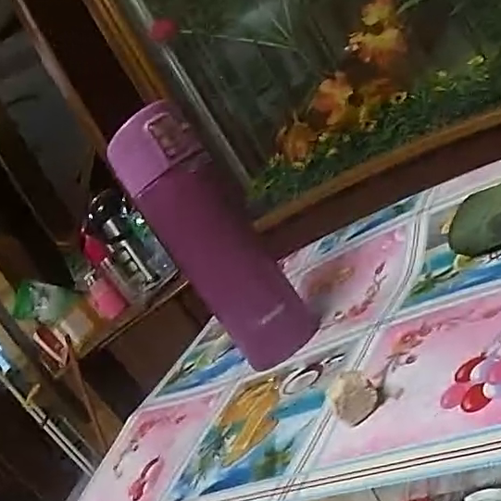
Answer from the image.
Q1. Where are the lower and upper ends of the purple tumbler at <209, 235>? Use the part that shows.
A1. <289, 356> and <134, 114>

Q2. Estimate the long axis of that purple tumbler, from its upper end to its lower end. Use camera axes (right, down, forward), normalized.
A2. [0.54, 0.82, 0.17]

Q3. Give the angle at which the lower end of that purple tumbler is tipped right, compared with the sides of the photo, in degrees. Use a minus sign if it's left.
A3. 33

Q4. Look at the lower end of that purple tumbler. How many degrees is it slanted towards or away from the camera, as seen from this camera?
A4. 7° away.

